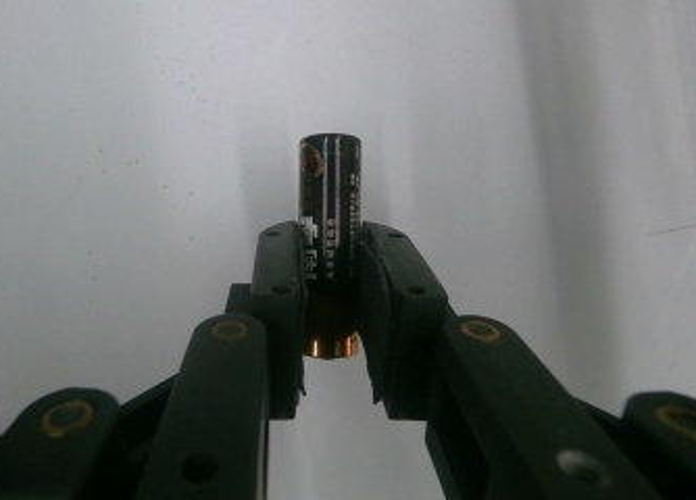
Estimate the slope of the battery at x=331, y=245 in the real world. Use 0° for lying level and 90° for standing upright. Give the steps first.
Ends: lower x=335, y=357; upper x=327, y=133
Axis, upper to lower (right, down, forward): (0.03, 1.00, 0.09)
Up: (0.10, 0.07, -0.99)
Result: 1 degree

